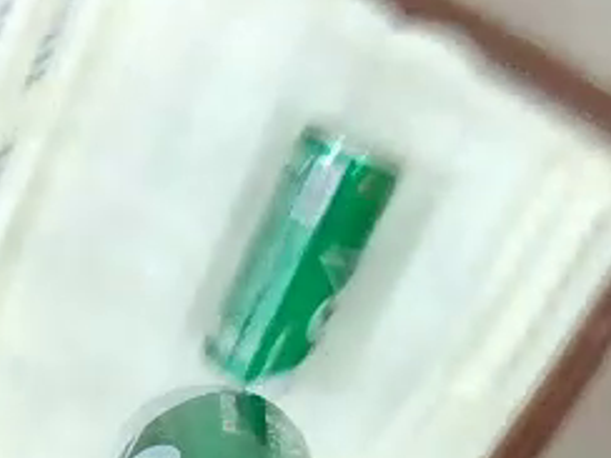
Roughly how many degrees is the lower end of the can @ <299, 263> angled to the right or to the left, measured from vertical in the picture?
to the left by 27 degrees

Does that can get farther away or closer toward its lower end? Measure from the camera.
farther away

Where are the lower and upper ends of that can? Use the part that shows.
<240, 380> and <358, 145>

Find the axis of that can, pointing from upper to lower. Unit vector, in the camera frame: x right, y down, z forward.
(-0.44, 0.88, 0.18)

